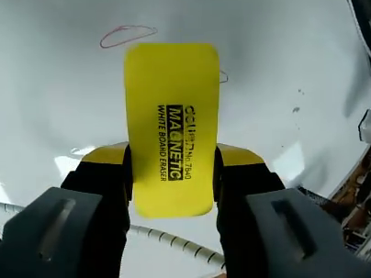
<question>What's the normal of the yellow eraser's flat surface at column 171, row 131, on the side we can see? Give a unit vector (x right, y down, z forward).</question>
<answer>(0.10, 0.34, -0.93)</answer>
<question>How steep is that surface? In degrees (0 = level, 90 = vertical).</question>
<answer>9°.</answer>
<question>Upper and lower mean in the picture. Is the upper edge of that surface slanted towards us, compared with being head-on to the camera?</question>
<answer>Yes.</answer>
